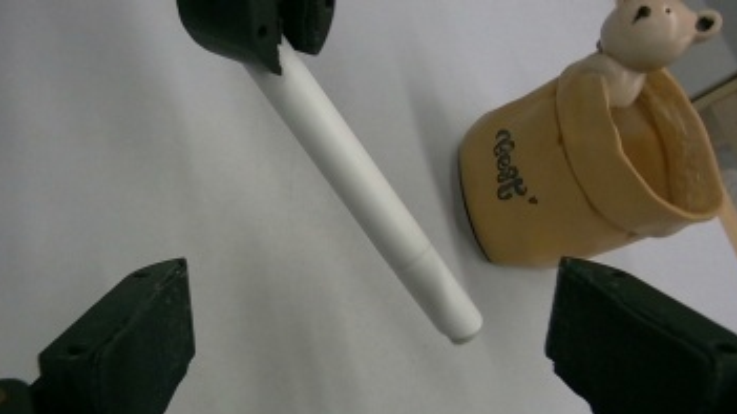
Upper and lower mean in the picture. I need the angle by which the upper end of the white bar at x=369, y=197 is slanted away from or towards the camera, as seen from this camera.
towards the camera by 7°

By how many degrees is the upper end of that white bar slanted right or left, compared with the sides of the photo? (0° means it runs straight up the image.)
left by 35°

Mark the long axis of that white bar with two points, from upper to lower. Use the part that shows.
x=265, y=52 and x=469, y=339

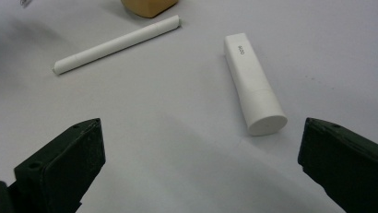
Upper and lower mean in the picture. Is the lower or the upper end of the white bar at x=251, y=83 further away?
the upper end

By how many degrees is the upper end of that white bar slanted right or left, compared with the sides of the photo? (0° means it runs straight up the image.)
left by 23°

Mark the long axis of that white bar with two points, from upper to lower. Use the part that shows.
x=230, y=34 and x=273, y=133

